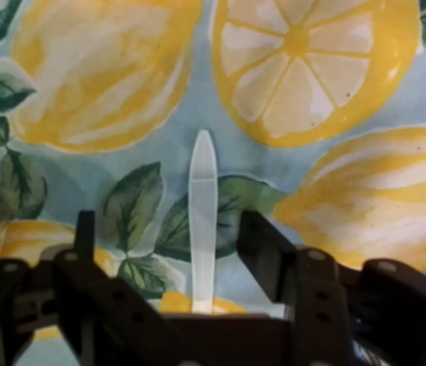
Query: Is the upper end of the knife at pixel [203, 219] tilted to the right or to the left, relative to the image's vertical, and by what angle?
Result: 0°
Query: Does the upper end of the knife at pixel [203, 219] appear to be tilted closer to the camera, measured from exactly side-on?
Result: yes
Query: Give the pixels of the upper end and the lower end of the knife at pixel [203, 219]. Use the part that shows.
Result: [203, 129] and [202, 313]
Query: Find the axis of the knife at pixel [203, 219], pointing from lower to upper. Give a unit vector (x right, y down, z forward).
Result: (0.01, -0.96, -0.30)
